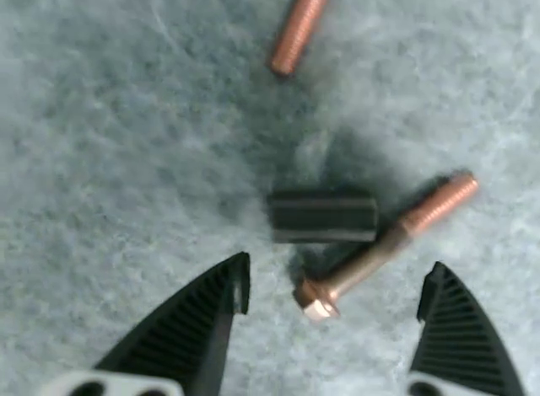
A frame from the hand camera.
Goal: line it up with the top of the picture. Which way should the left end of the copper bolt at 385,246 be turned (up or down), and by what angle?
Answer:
Turn it up by 39°
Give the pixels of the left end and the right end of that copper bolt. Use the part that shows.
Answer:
304,312 and 473,175
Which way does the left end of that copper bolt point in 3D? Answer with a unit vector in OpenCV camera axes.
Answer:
x=-0.77, y=0.64, z=0.06
